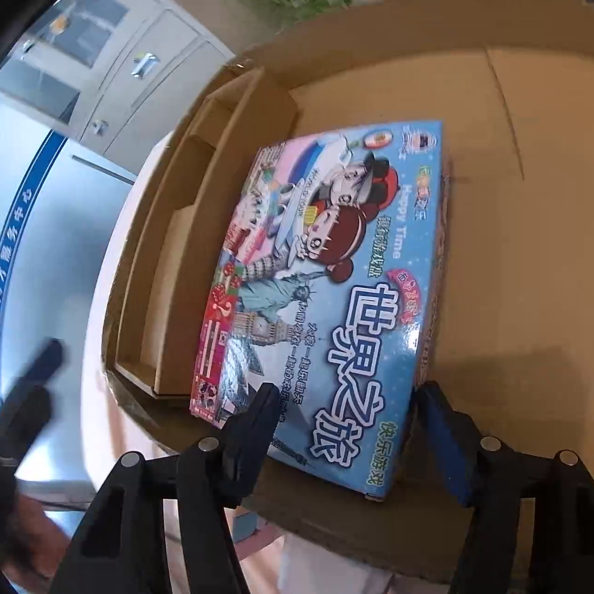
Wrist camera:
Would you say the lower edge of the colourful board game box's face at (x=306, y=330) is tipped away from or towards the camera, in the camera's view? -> Towards.
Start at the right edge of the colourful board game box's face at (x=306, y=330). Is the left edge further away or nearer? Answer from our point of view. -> Further away.
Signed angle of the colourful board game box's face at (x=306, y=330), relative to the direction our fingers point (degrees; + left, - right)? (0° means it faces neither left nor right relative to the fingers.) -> 28
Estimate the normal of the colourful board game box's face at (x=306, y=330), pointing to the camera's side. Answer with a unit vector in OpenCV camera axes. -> x=-0.55, y=-0.24, z=-0.80
